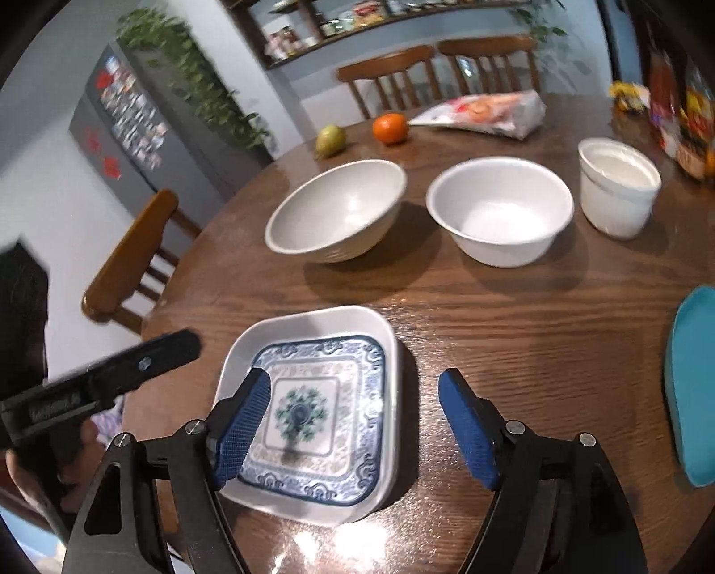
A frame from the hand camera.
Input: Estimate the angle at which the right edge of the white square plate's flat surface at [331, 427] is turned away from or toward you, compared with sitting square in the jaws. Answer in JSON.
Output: {"direction": "toward", "degrees": 24}
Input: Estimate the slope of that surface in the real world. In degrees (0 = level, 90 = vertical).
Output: 2 degrees
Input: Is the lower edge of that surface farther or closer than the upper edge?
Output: Closer
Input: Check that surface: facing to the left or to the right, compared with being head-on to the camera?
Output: Left
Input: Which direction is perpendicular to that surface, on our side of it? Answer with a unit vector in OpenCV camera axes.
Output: x=-0.40, y=-0.60, z=-0.69
